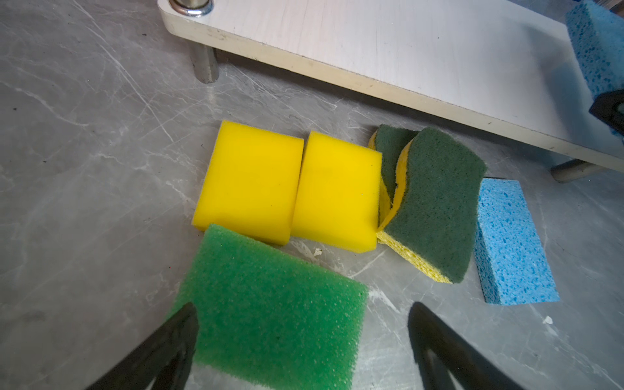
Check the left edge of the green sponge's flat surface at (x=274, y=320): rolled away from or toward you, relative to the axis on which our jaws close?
toward me
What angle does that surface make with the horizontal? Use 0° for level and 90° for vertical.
1°
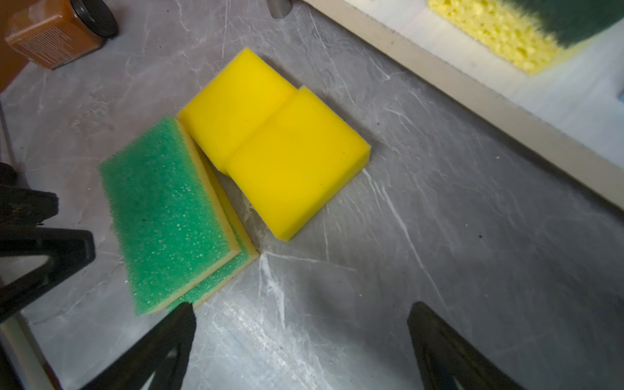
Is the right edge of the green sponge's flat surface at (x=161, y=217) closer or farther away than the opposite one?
closer
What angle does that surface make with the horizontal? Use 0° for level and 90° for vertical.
1°
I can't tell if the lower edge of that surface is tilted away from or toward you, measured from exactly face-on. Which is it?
toward me
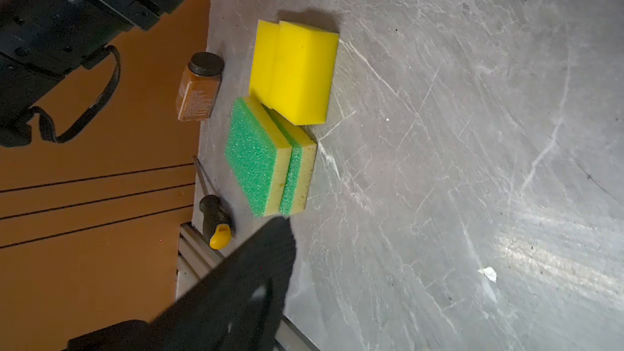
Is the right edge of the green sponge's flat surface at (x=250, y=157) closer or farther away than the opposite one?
closer
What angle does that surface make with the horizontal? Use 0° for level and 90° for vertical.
2°
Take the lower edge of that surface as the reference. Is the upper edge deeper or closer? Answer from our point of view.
closer
